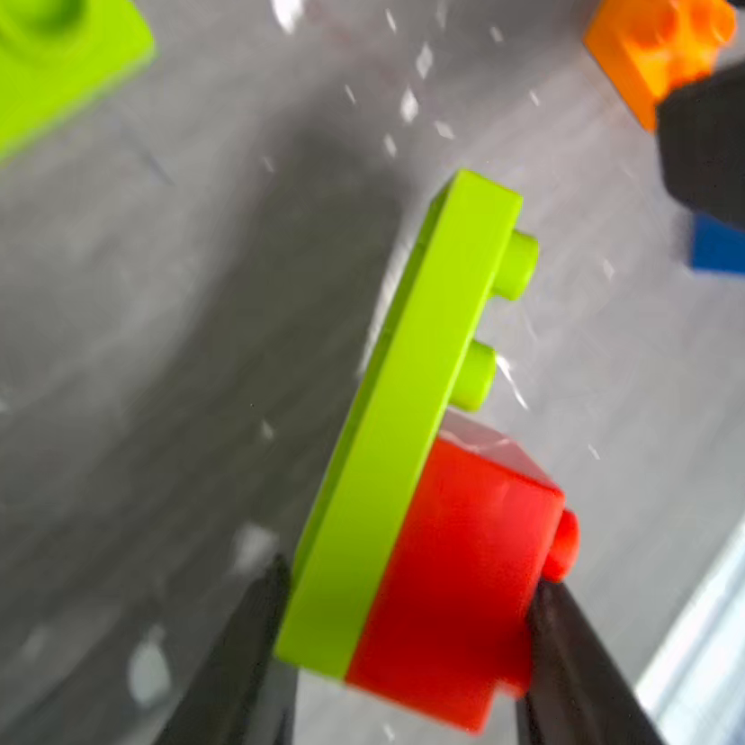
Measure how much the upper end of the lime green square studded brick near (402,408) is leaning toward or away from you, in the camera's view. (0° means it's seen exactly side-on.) Away by 2 deg.
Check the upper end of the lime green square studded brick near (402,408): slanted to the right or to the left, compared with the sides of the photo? Right.
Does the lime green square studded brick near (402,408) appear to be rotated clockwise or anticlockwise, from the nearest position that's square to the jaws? Clockwise.
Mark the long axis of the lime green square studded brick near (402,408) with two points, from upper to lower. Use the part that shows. (496,184) and (293,664)
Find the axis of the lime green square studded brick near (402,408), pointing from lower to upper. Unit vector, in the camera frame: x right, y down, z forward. (0.43, -0.90, 0.06)
